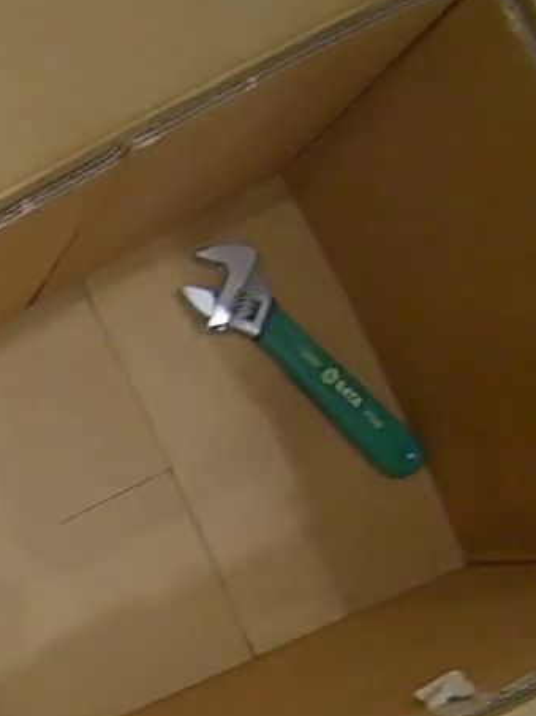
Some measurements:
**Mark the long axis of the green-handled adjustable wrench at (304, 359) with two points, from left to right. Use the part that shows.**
(194, 255) and (415, 472)

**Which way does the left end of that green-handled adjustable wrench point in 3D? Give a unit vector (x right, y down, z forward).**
x=-0.68, y=-0.73, z=-0.09

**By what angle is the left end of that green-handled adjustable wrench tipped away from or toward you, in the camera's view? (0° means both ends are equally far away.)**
7° toward.

